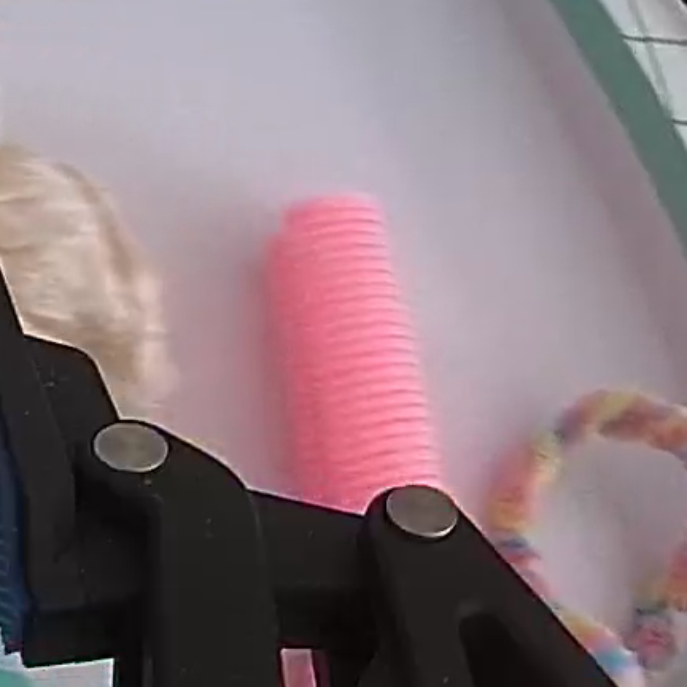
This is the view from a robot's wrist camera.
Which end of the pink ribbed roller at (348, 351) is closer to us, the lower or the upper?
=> Lower
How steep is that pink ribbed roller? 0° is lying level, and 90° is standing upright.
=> 1°
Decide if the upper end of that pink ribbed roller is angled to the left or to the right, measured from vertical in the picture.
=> Left
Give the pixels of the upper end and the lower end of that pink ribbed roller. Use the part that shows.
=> (315, 196) and (373, 507)
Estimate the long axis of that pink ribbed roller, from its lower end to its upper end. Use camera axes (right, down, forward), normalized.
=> (-0.22, -0.93, 0.31)
